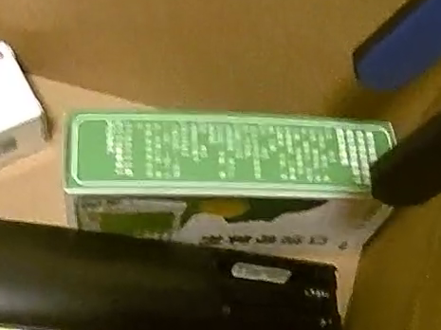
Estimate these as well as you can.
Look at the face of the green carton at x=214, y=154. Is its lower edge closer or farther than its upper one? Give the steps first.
Normal (right, down, forward): [0.15, -0.41, -0.90]
Result: Closer
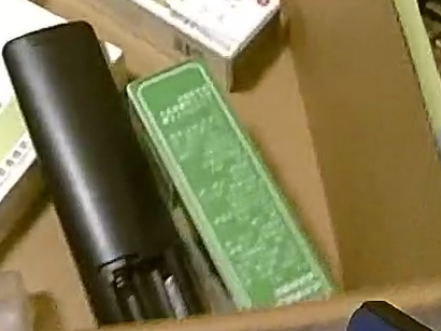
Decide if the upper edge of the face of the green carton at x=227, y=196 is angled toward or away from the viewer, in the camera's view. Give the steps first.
Normal (right, down, forward): [-0.03, -0.45, -0.89]
Result: Away from the viewer
